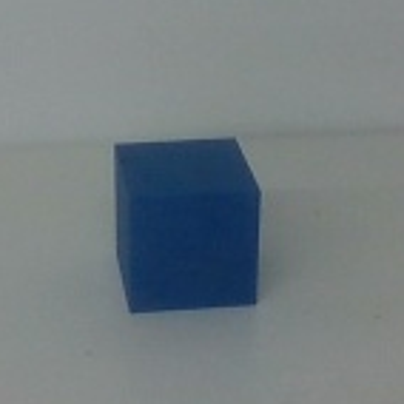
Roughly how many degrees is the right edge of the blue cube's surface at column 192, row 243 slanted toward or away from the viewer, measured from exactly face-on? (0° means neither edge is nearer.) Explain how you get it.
Normal (right, down, forward): [0.14, 0.53, -0.84]
Result: away from the viewer by 9 degrees
